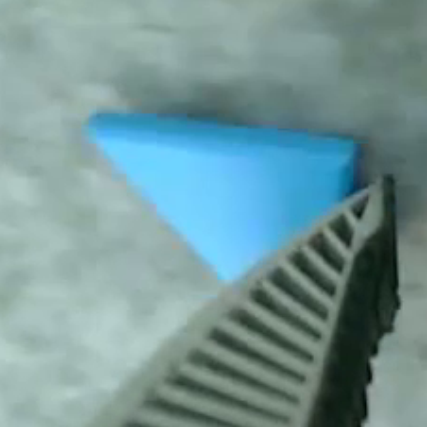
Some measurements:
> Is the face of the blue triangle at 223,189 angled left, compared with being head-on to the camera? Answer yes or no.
Yes
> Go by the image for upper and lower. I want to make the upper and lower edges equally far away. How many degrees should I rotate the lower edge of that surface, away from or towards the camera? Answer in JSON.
{"turn": "towards", "degrees": 27}
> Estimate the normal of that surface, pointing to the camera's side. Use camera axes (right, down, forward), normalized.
[-0.27, 0.45, -0.85]
